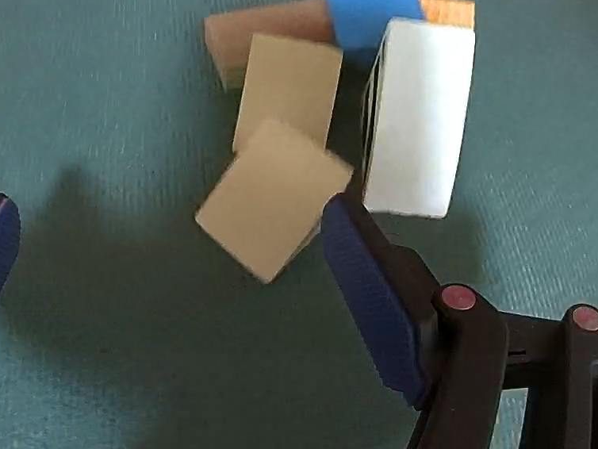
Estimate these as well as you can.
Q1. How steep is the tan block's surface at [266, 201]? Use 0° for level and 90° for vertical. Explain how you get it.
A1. Normal (right, down, forward): x=-0.31, y=0.11, z=-0.94
Up: x=0.16, y=-0.42, z=-0.89
Result: 42°

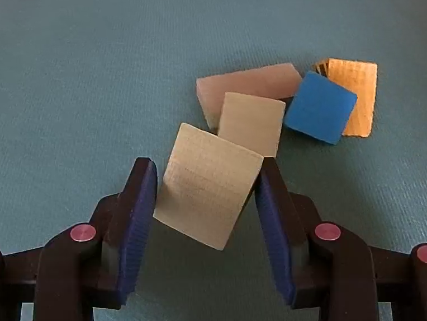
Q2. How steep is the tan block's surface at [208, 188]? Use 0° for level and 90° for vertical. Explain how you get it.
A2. Normal (right, down, forward): x=-0.31, y=0.20, z=-0.93
Up: x=0.01, y=-0.55, z=-0.84
Result: 49°

